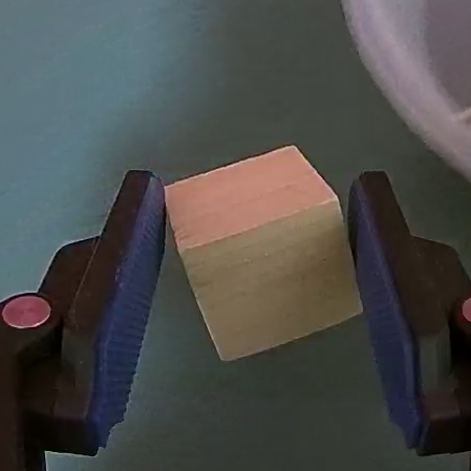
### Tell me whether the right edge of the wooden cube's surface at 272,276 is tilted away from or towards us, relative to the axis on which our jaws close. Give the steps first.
Normal (right, down, forward): [0.17, 0.54, -0.82]
Line between the fingertips: [1.00, 0.01, -0.03]
Result: Away from us

